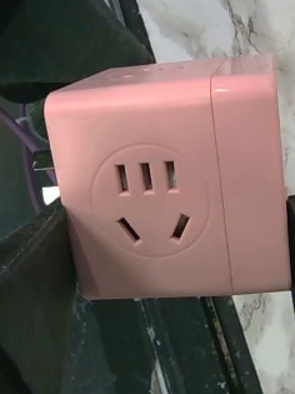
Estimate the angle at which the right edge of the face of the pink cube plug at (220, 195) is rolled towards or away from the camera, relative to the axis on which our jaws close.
towards the camera by 6 degrees

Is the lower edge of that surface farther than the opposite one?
yes

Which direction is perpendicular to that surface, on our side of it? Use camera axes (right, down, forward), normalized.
[-0.24, 0.35, -0.90]

